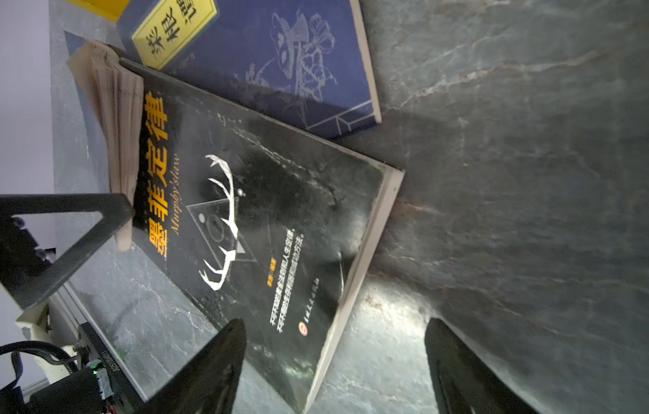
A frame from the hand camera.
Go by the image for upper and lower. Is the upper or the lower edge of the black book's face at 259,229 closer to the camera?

Upper

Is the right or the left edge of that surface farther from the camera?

Left

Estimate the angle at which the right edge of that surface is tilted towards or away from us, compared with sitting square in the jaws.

Towards by 30°

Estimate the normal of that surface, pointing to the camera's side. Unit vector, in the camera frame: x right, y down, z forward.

(-0.53, 0.19, -0.83)

